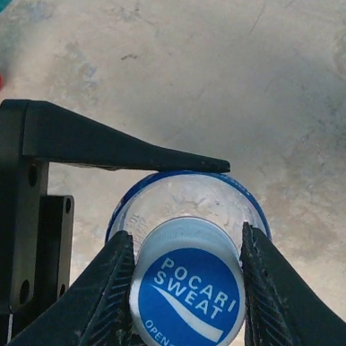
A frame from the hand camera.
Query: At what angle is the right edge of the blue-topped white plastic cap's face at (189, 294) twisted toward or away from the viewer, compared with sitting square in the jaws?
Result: Away by 3 deg.
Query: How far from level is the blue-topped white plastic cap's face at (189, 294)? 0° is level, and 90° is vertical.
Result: 22 deg.
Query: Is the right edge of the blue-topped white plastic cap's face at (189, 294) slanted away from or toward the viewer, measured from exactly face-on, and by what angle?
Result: Away by 2 deg.
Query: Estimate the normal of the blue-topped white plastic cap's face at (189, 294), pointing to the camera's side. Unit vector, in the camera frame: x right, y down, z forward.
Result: x=0.00, y=-0.02, z=-1.00
